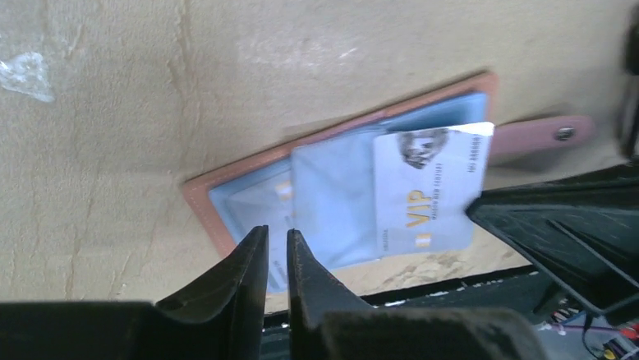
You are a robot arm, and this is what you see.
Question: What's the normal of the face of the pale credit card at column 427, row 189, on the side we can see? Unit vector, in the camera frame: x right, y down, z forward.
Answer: (-0.02, 0.64, -0.77)

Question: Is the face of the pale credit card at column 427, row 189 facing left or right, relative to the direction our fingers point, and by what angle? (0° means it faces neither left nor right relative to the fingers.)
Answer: 5 degrees left

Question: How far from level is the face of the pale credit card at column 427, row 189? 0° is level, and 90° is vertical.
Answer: 20 degrees

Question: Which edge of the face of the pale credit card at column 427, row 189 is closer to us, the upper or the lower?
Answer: upper

